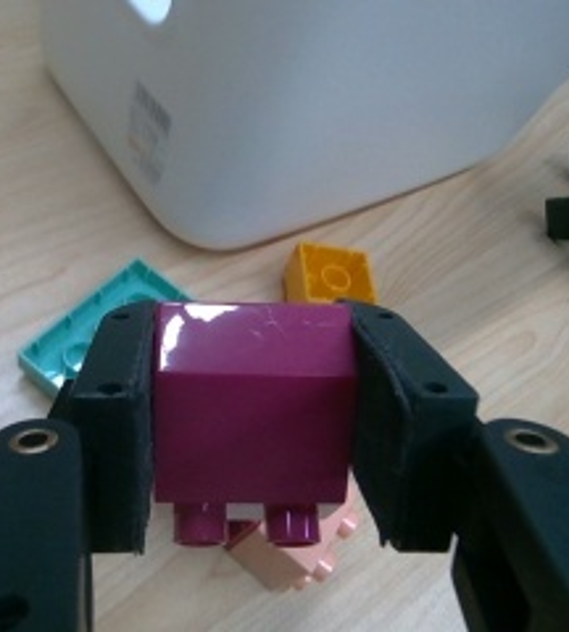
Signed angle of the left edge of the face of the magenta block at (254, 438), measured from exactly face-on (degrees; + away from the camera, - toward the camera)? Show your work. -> Normal (right, down, forward): x=0.12, y=0.29, z=-0.95
Result: -4
